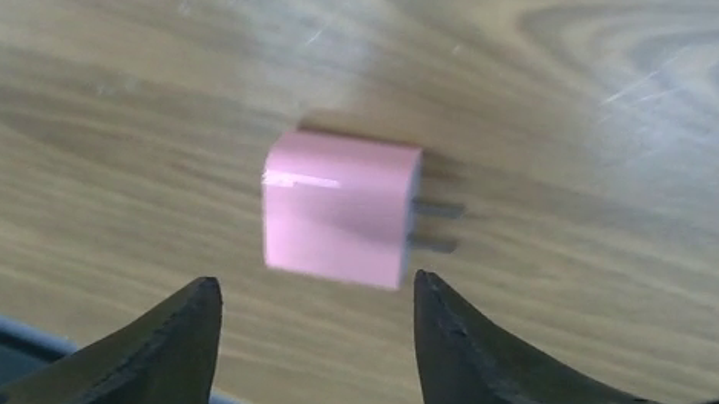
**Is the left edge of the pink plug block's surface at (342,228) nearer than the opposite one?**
No

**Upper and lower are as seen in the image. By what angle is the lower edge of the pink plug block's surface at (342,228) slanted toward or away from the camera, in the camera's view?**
31 degrees away

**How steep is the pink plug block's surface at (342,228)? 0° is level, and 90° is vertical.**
1 degree

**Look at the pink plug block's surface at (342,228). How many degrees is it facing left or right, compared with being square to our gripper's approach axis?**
14 degrees left

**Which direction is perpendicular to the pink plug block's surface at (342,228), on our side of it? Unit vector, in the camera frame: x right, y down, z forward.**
(-0.19, 0.46, -0.87)

